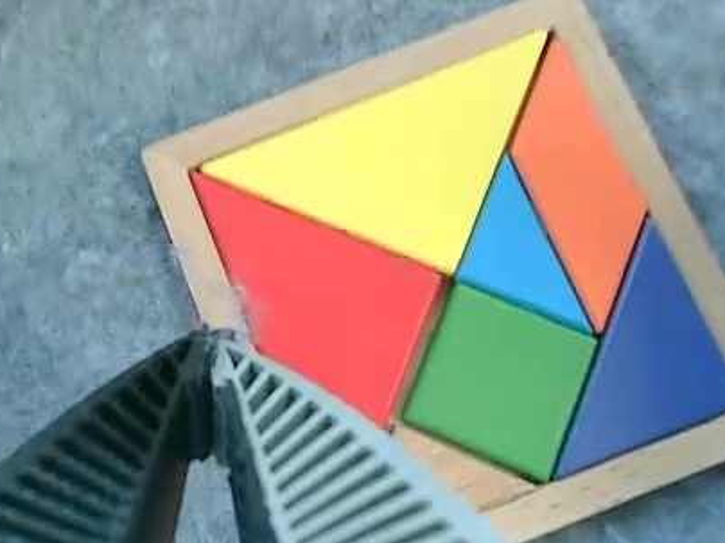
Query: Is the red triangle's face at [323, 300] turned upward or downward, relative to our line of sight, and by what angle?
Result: upward by 8 deg
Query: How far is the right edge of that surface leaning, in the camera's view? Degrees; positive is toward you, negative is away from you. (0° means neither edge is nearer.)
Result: -1
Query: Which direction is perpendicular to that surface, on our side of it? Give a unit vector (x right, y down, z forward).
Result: x=0.06, y=-0.17, z=-0.98
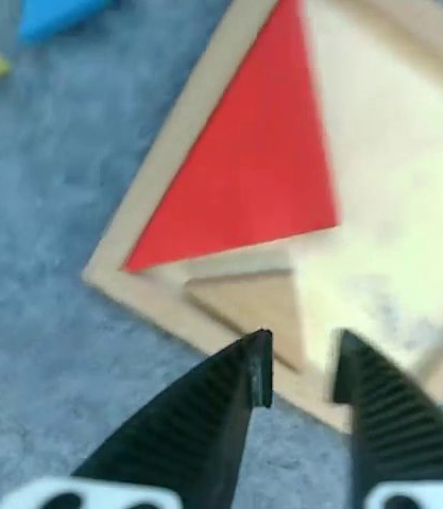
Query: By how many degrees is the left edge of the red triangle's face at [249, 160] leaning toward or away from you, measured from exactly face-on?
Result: away from me by 7 deg
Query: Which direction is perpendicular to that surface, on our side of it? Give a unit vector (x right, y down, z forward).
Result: x=-0.18, y=0.24, z=-0.95
